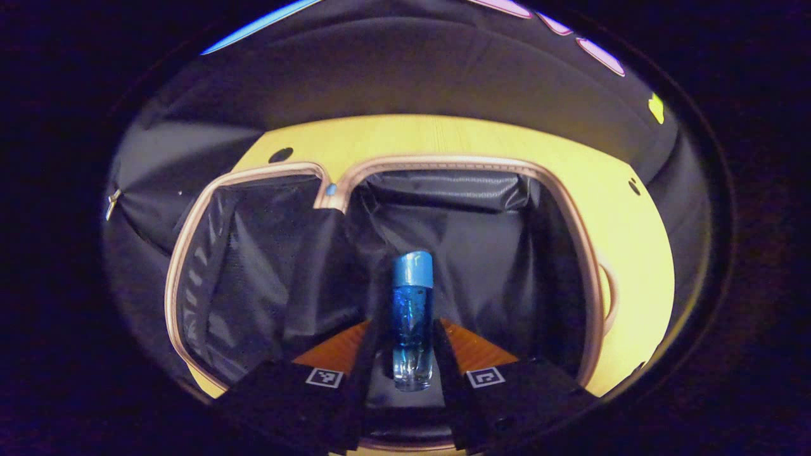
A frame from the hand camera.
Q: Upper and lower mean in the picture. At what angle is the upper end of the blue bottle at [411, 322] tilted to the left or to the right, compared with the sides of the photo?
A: Left by 1°
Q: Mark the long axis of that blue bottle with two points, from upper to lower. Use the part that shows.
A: [411, 251] and [412, 391]
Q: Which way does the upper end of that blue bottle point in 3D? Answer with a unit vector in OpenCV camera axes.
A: [0.00, -0.88, 0.48]
